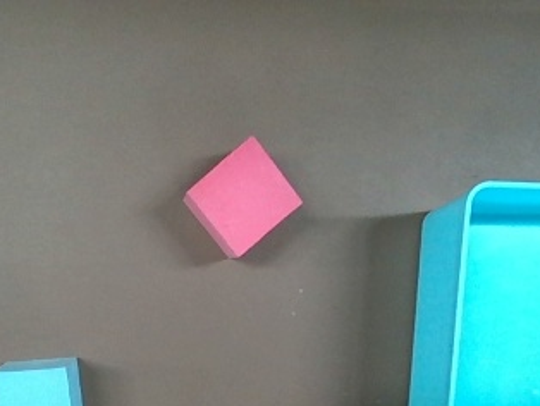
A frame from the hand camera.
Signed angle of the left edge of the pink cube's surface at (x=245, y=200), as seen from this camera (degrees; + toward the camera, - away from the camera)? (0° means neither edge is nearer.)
6
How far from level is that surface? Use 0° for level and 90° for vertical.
1 degree
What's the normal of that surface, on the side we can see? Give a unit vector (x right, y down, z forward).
(0.15, -0.09, -0.99)
